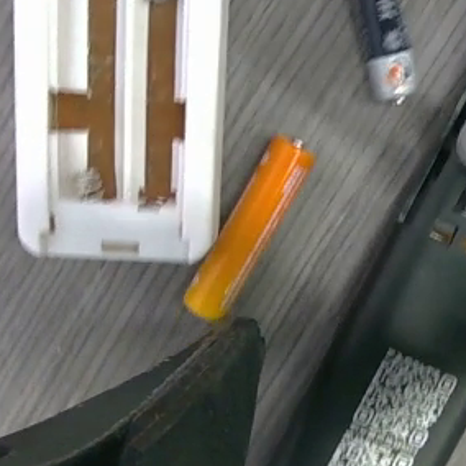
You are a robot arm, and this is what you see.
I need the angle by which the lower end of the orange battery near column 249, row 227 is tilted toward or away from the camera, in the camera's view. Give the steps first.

Ends: lower column 201, row 317; upper column 297, row 139
Axis, upper to lower (right, down, forward): [-0.46, 0.87, 0.17]
Result: 9 degrees away from the camera

